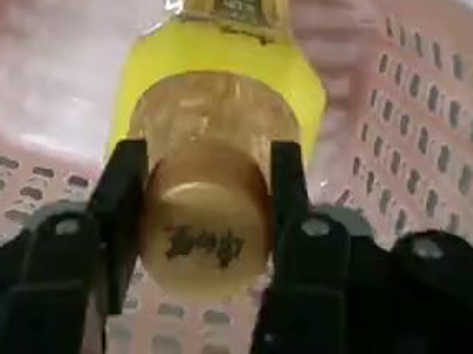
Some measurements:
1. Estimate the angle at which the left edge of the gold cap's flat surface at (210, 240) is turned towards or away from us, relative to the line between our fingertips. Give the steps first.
Normal (right, down, forward): [0.07, 0.45, -0.89]
Line between the fingertips: [1.00, 0.00, -0.03]
Result: 6 deg towards
